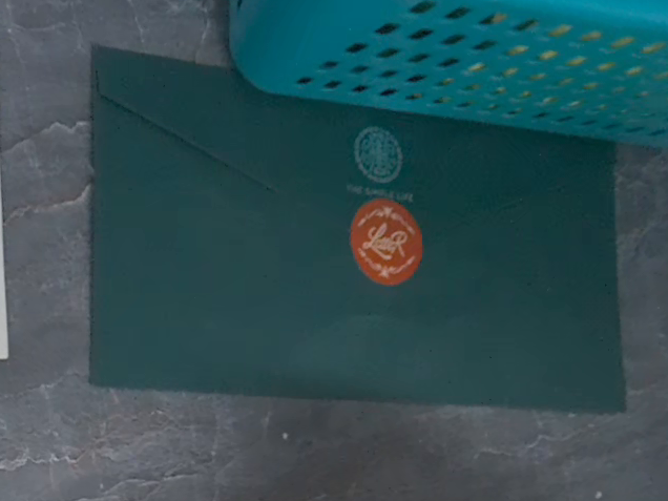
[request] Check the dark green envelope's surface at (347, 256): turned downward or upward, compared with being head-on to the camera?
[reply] up
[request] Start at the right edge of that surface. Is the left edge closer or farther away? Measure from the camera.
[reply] closer
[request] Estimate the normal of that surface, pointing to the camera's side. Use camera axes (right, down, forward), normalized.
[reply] x=0.55, y=-0.28, z=-0.79
